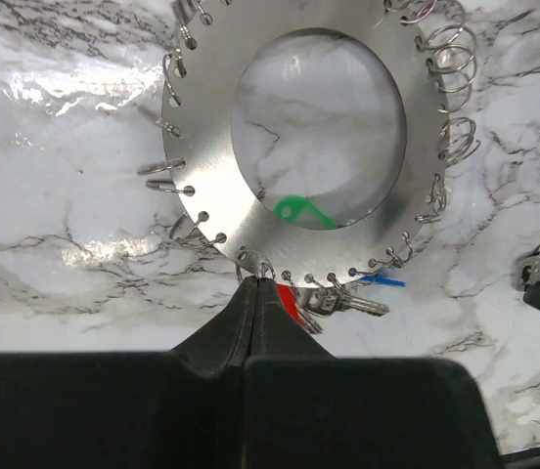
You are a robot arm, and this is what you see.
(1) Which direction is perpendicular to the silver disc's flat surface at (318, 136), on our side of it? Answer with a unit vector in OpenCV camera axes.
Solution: [0.18, 0.31, -0.94]
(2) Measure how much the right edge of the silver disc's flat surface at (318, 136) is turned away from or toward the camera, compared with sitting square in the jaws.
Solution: away from the camera by 11°
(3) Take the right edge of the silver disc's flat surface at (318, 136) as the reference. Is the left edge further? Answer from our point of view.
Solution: no
